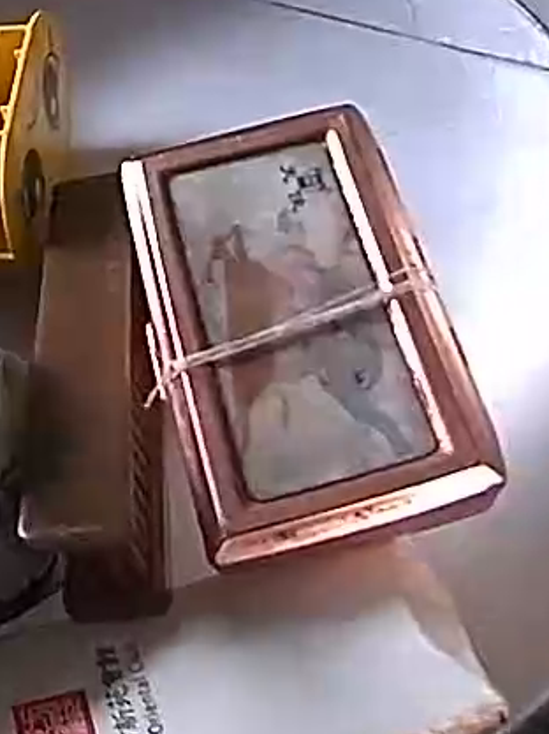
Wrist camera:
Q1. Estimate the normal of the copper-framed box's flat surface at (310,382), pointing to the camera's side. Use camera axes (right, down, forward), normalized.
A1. x=-0.08, y=-0.40, z=-0.91

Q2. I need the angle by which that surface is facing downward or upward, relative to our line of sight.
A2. 23° up

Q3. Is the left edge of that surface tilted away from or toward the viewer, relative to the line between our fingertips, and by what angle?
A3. 6° away

